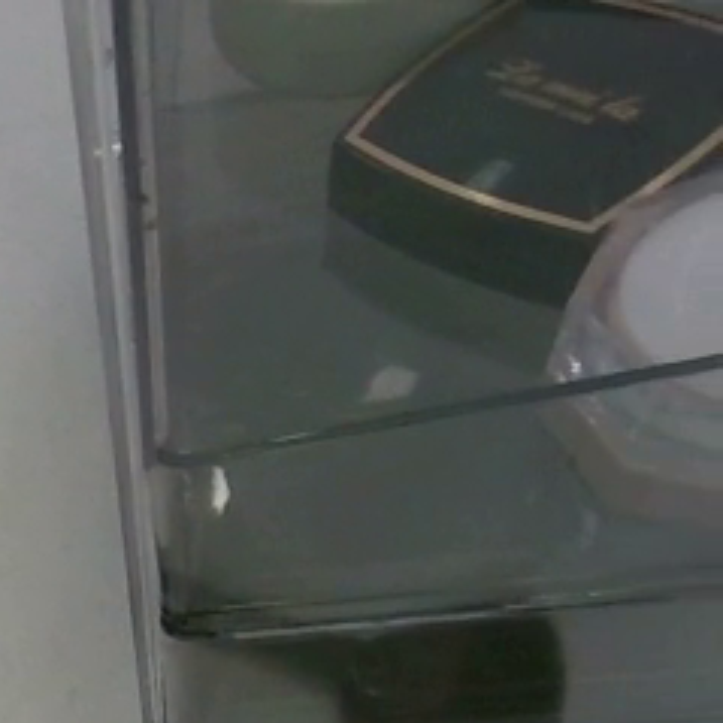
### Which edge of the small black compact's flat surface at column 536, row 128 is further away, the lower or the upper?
the upper edge

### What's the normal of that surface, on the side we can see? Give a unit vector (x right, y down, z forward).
x=-0.01, y=-0.65, z=-0.76

